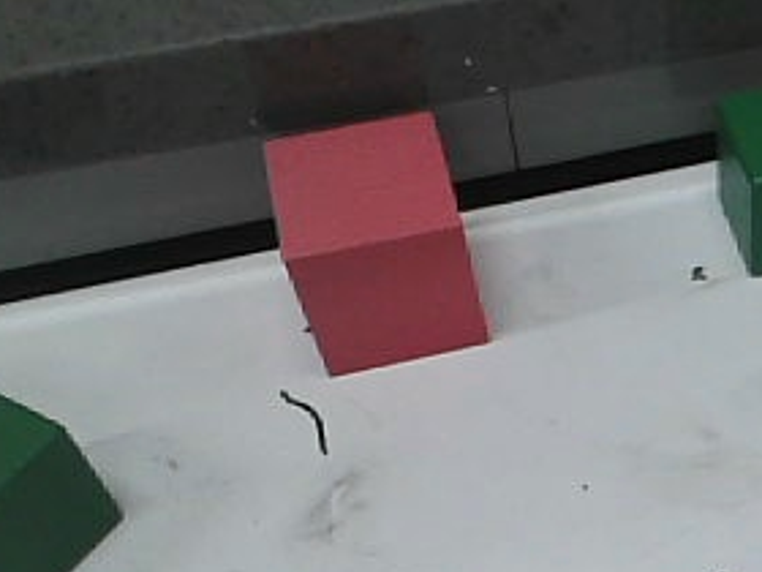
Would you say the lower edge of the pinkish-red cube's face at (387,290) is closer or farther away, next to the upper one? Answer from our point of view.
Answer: Farther away
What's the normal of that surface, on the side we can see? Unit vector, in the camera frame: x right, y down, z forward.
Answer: (0.13, 0.71, -0.69)
